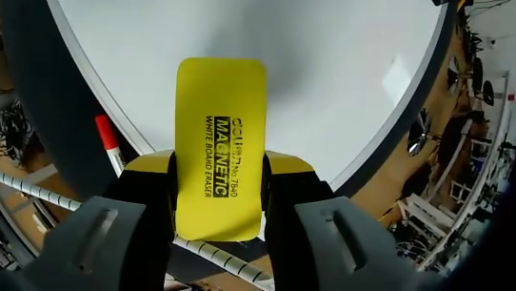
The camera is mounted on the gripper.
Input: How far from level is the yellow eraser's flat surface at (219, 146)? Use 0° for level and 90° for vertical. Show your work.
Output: Normal (right, down, forward): [0.23, 0.15, -0.96]
Up: [0.14, 0.36, -0.92]
Result: 13°
